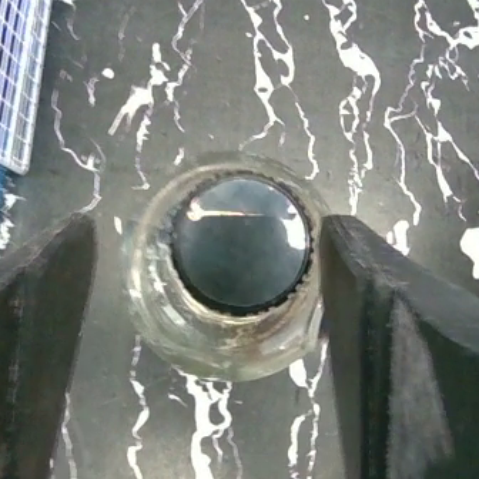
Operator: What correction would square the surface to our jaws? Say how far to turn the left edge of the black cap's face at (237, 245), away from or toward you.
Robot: turn it 2° away from me
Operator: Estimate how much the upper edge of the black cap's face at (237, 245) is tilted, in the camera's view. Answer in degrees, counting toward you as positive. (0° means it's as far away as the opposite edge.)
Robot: 2
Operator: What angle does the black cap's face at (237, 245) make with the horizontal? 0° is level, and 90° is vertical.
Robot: 5°
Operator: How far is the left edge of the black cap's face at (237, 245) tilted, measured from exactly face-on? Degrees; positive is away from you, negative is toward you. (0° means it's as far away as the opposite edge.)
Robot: -2
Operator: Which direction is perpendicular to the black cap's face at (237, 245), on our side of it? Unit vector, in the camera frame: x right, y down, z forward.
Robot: x=0.04, y=0.02, z=-1.00
